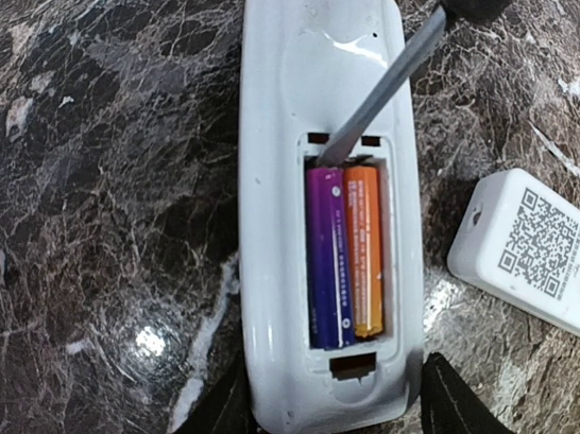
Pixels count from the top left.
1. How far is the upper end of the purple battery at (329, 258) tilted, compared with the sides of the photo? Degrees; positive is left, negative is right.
3
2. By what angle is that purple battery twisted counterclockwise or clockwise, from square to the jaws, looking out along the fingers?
3° counterclockwise
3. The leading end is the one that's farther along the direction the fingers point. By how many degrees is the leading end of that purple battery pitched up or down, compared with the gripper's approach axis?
57° up
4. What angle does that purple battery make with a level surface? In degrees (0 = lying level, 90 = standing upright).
0°
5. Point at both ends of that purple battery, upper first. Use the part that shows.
(324, 167) and (334, 348)
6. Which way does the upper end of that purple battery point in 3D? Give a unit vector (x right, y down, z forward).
x=-0.04, y=-1.00, z=0.06
